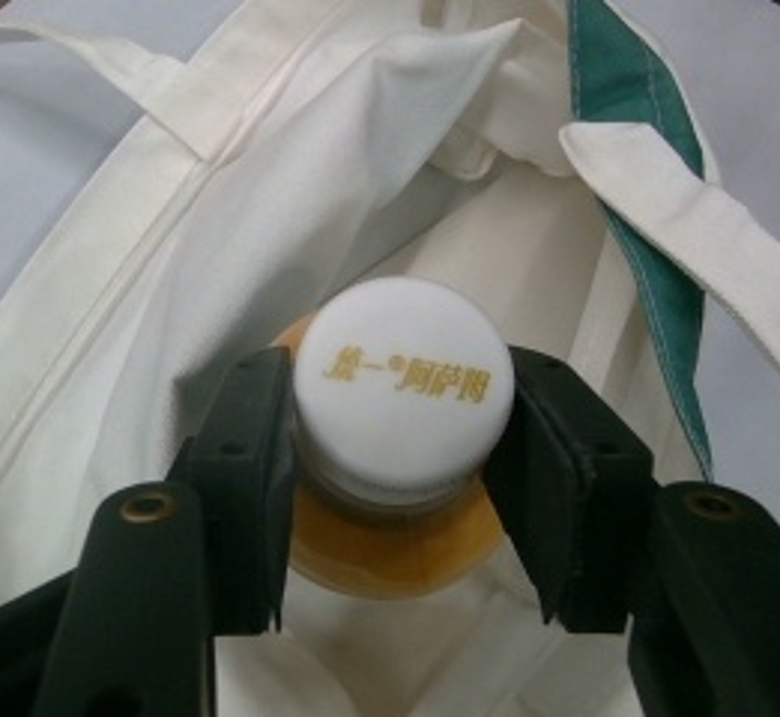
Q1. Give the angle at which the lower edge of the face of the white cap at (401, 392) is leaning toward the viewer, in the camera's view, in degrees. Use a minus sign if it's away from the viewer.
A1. 14

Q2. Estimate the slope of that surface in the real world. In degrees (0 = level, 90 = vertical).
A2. 6 deg

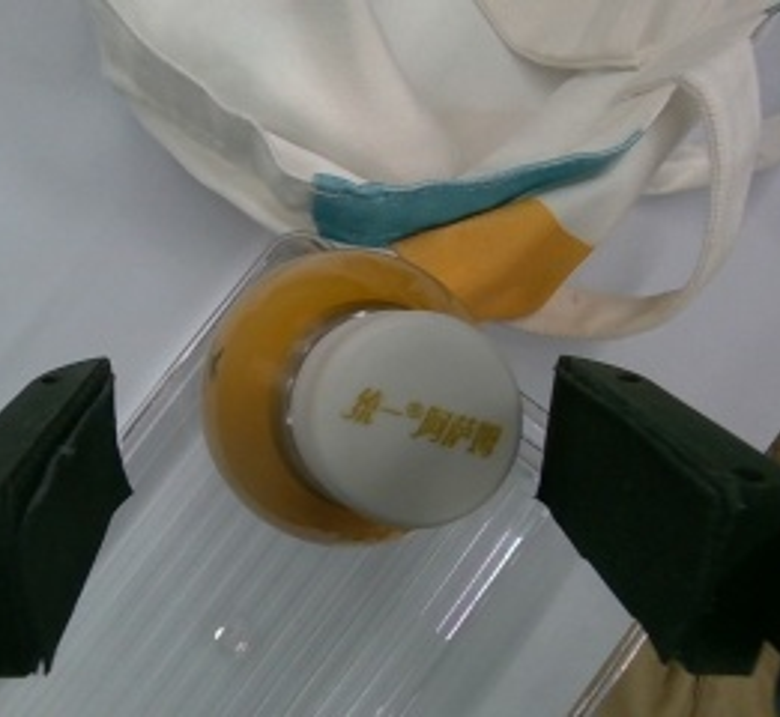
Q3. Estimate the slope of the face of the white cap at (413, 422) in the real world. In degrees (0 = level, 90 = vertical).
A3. 2 deg

